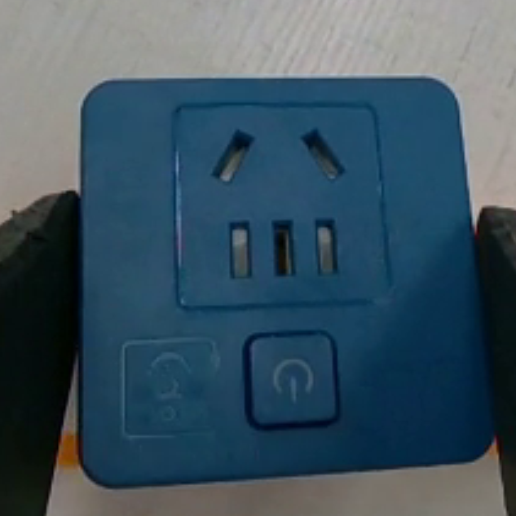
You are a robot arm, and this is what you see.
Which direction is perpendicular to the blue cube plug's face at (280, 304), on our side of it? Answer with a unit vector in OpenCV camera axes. x=0.05, y=-0.22, z=-0.97
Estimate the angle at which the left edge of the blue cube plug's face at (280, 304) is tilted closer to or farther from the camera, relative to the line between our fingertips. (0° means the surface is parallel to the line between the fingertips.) 7 degrees closer to the camera
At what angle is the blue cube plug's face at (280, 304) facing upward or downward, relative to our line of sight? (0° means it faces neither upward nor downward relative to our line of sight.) 10 degrees upward
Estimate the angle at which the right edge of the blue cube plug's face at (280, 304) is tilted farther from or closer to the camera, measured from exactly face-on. 4 degrees farther from the camera
